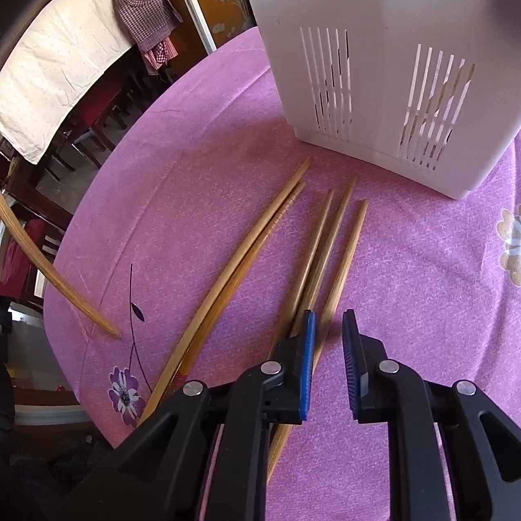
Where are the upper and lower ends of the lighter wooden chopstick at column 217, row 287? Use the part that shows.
column 312, row 158 and column 143, row 425
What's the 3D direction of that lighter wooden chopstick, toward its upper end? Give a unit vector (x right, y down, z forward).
[0.57, -0.82, 0.07]
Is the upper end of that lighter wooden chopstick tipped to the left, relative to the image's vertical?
no
